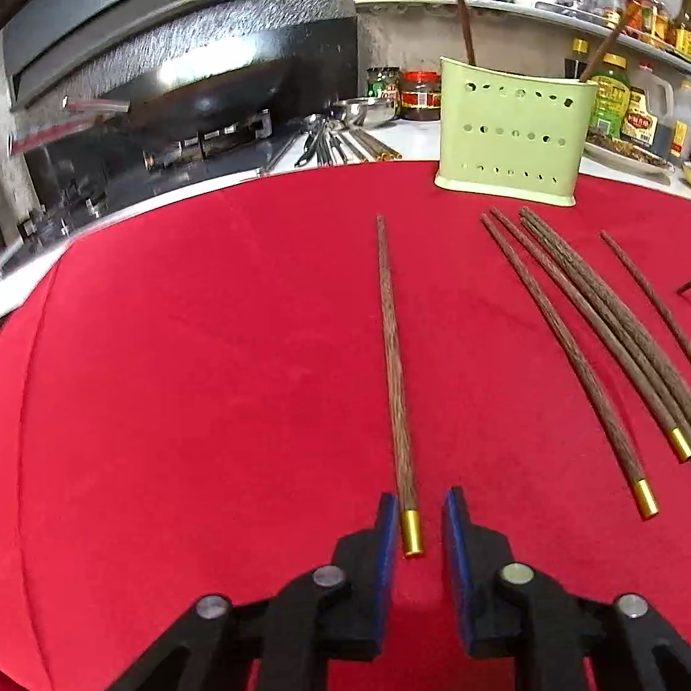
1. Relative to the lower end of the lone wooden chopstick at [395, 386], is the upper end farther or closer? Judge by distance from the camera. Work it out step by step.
Ends: upper [380, 216]; lower [414, 557]
Axis, lower to upper (right, down, forward): x=0.01, y=-0.69, z=0.72
Result: farther
